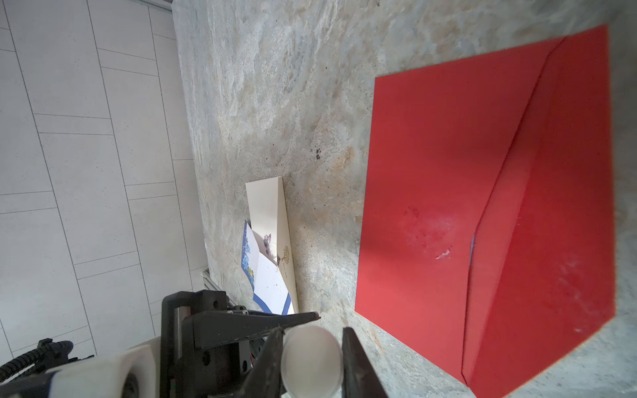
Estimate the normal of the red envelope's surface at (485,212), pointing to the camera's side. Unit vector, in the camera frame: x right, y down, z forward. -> x=-0.73, y=0.12, z=-0.67
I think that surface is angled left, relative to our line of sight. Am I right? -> yep
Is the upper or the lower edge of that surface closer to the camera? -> upper
